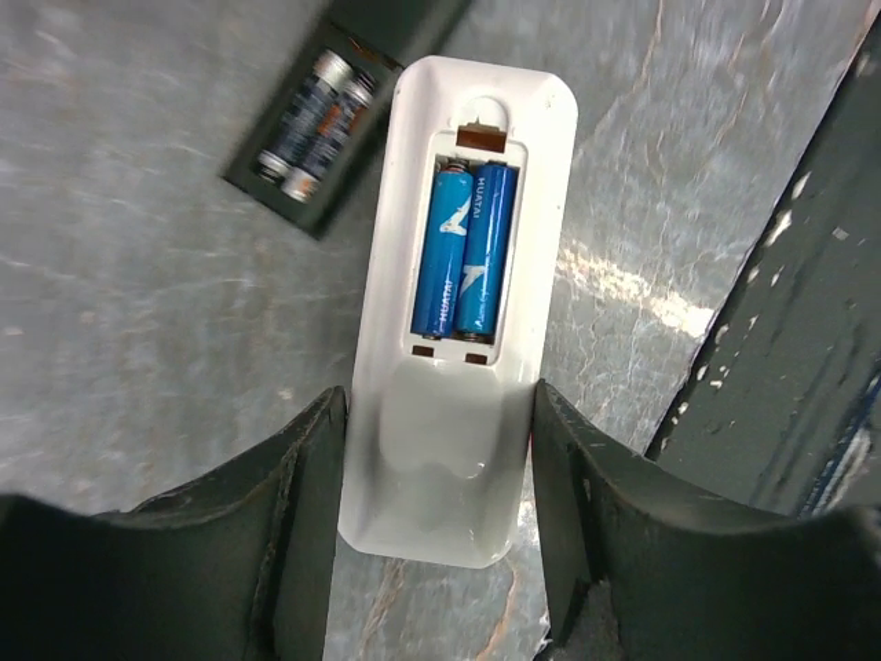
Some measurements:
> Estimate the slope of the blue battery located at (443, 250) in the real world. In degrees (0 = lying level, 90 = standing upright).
2°
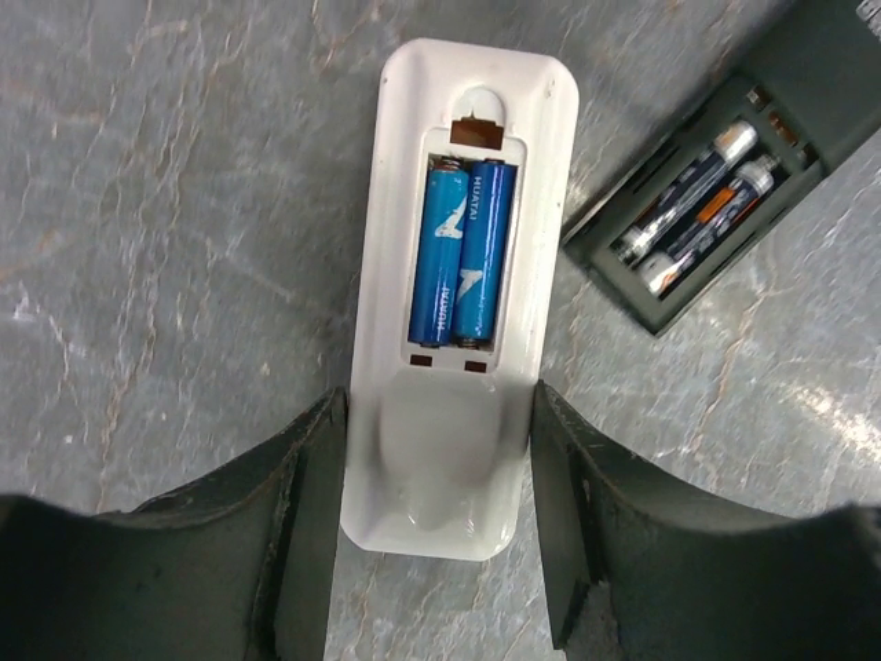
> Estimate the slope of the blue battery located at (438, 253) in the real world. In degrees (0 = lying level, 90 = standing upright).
4°
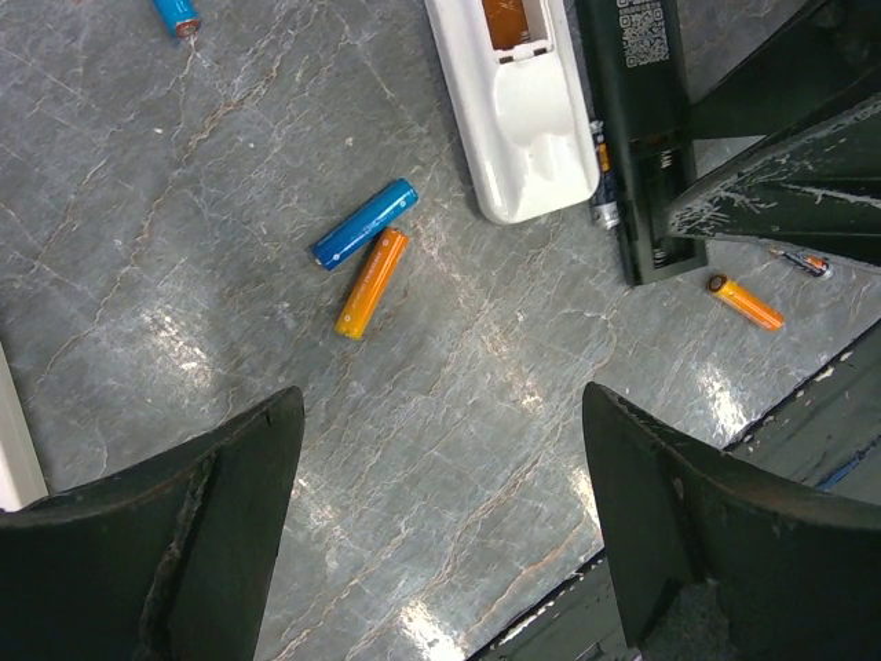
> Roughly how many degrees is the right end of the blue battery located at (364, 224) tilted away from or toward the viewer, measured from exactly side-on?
away from the viewer by 7°
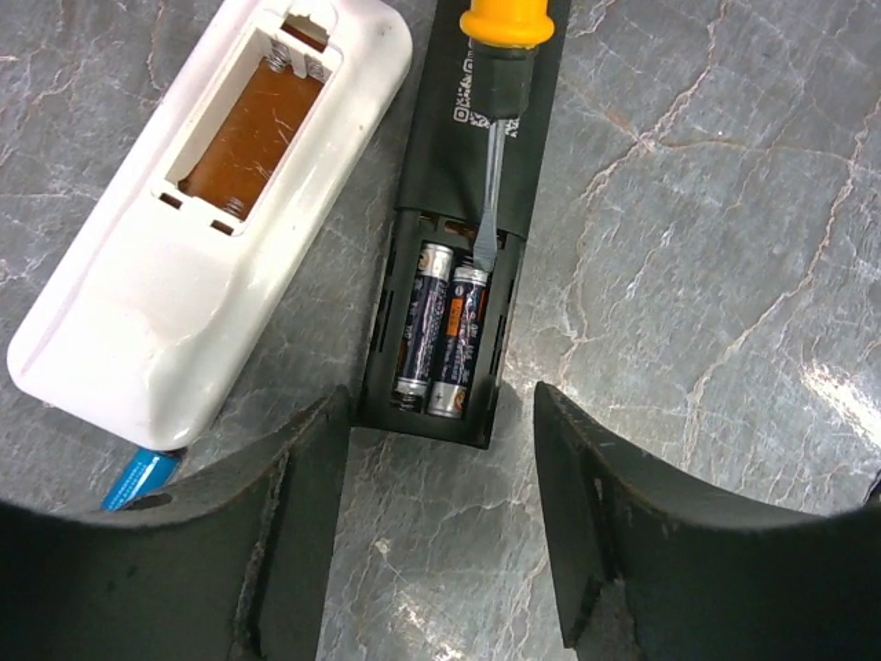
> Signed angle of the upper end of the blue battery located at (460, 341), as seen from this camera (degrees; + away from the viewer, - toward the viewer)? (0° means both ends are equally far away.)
6
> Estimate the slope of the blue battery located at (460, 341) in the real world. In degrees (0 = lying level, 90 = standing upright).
0°
